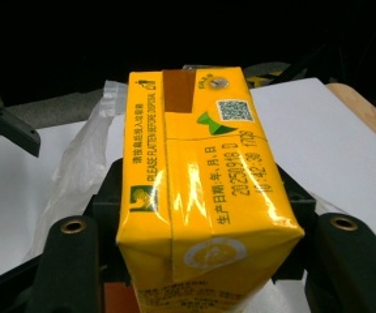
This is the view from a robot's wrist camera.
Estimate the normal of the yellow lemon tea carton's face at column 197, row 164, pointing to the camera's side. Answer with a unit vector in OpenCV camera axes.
(-0.01, -0.62, -0.78)
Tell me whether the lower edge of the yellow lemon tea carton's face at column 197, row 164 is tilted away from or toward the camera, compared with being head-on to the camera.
toward the camera
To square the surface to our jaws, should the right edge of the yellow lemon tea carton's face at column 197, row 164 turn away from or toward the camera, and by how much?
turn it away from the camera by 4°
